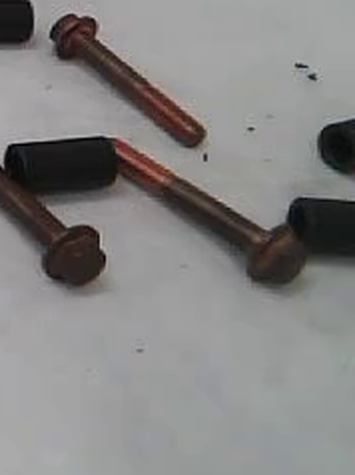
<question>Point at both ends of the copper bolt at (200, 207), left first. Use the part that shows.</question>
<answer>(108, 148) and (300, 271)</answer>
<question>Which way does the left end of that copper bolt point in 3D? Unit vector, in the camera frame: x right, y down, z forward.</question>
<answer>x=-0.74, y=-0.55, z=0.39</answer>
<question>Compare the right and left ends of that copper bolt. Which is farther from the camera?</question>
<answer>Left</answer>
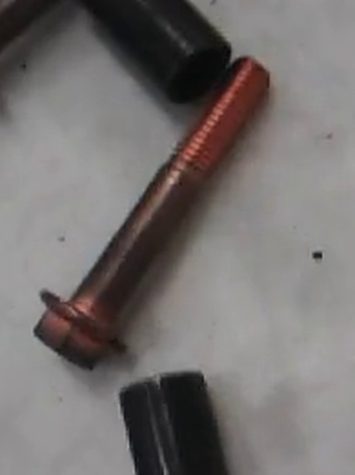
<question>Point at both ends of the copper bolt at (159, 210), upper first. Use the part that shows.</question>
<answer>(260, 65) and (59, 354)</answer>
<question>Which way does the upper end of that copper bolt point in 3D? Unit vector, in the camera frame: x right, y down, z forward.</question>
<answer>x=0.57, y=-0.82, z=0.07</answer>
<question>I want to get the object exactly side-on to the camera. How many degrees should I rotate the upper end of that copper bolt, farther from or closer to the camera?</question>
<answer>Turn it closer to the camera by 5 degrees</answer>
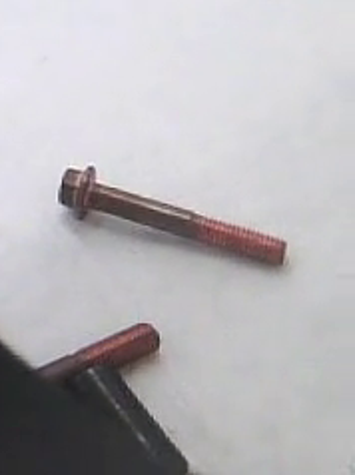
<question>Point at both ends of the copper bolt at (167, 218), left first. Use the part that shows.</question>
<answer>(60, 185) and (285, 254)</answer>
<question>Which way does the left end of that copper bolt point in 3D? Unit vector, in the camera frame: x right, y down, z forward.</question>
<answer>x=-0.96, y=-0.27, z=0.10</answer>
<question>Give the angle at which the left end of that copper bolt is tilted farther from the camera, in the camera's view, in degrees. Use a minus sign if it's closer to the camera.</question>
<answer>6</answer>
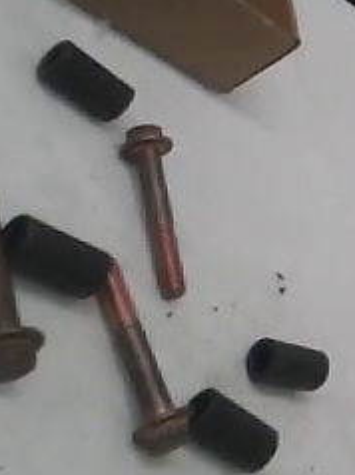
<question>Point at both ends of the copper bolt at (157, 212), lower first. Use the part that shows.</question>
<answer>(174, 299) and (139, 126)</answer>
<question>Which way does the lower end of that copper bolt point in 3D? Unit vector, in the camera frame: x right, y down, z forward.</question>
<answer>x=0.20, y=0.89, z=-0.42</answer>
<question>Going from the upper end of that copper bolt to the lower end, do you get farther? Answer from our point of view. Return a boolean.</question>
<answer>False</answer>
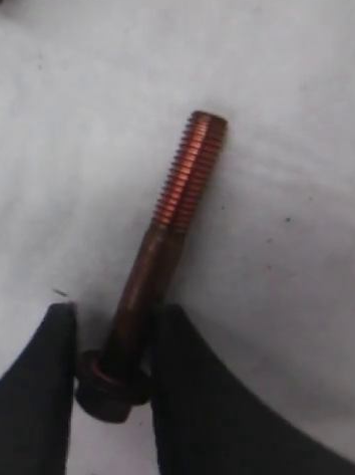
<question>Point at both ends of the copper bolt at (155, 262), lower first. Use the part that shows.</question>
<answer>(97, 418) and (211, 114)</answer>
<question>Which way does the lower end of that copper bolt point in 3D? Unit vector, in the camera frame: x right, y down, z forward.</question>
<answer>x=-0.35, y=0.93, z=0.11</answer>
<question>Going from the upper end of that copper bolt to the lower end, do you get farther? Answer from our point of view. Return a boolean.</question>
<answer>True</answer>
